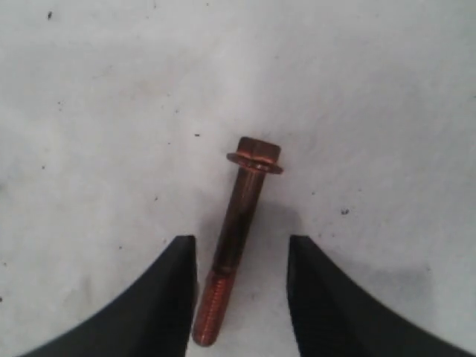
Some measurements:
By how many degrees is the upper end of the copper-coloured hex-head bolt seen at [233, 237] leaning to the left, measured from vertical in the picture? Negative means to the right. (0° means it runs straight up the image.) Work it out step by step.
Ends: upper [261, 140]; lower [202, 346]
Result: -16
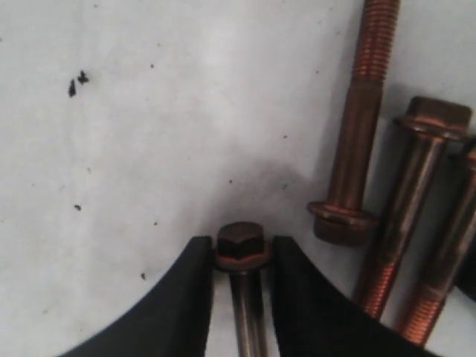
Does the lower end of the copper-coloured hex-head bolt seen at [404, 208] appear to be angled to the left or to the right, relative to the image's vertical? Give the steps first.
Ends: lower [364, 312]; upper [446, 101]
Result: Left
